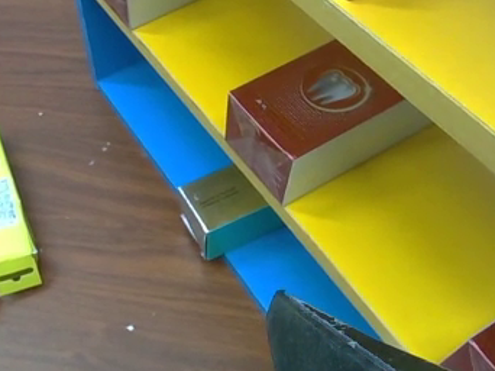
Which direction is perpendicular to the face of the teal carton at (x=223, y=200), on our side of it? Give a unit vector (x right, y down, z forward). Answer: x=0.05, y=-0.58, z=-0.82
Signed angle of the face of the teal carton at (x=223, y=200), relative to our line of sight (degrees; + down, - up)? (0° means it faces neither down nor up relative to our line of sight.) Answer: -34
